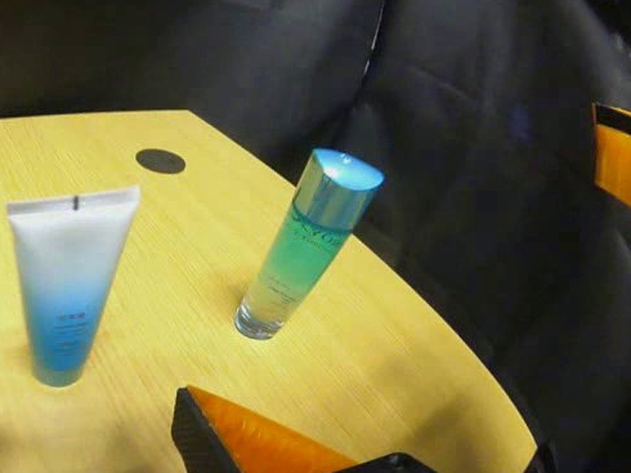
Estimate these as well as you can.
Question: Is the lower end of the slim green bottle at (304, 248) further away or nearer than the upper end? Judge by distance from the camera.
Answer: further away

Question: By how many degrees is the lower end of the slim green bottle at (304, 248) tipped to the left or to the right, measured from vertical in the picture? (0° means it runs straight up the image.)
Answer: 31° to the left

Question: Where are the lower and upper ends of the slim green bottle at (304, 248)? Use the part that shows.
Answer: (245, 335) and (352, 156)

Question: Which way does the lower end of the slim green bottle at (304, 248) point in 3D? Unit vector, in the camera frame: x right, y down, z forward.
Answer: [-0.40, 0.72, 0.56]

